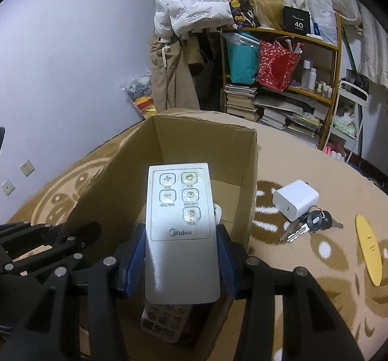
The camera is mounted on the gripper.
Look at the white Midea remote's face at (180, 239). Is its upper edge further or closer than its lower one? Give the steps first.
Normal (right, down, forward): x=-0.02, y=-0.50, z=-0.87
Result: further
